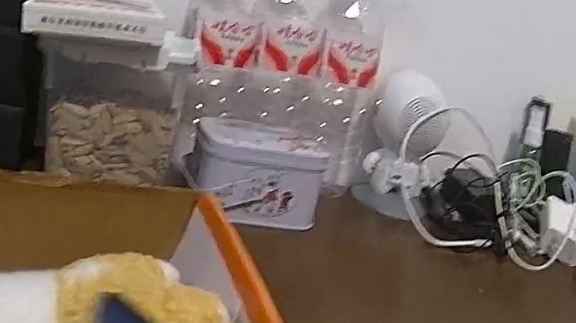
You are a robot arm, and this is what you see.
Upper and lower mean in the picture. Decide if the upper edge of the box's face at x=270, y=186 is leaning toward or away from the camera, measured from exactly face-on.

toward the camera

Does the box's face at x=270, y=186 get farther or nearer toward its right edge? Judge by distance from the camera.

farther

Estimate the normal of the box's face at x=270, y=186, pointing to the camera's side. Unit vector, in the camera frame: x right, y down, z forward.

[0.35, 0.26, -0.90]

